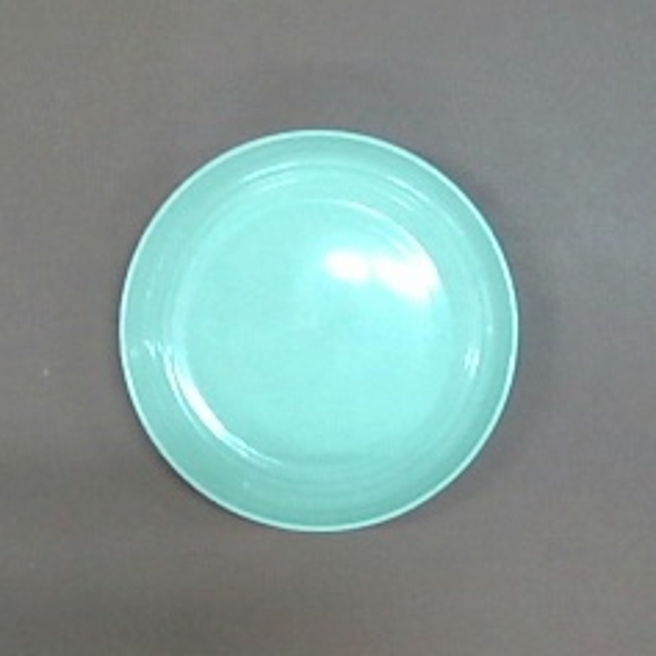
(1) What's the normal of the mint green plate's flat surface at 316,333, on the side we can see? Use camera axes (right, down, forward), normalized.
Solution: [-0.05, 0.01, -1.00]
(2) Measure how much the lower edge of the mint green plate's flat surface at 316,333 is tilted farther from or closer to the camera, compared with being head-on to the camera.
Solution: 1 degree farther
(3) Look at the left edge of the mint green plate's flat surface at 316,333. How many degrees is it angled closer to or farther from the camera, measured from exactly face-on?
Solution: 4 degrees farther
